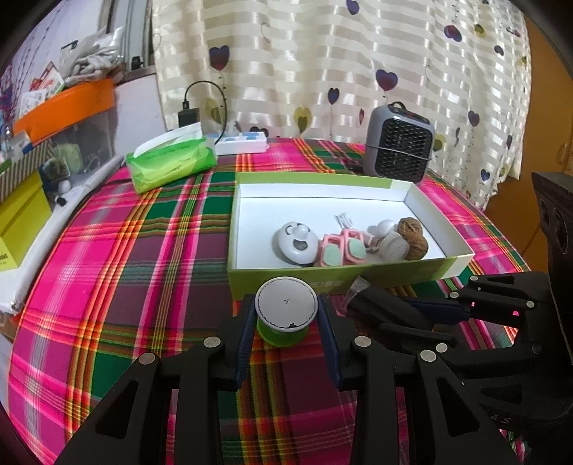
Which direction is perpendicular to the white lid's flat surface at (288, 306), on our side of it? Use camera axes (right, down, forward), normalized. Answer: x=0.09, y=-0.72, z=-0.69
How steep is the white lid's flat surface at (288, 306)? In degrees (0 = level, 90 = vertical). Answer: 5 degrees.
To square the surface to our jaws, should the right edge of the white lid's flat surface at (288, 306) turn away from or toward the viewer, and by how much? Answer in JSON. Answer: {"turn": "toward", "degrees": 4}
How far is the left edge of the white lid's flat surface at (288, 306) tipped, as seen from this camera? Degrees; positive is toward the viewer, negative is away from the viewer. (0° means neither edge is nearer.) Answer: 6
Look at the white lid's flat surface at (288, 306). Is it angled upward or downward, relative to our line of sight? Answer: Up.
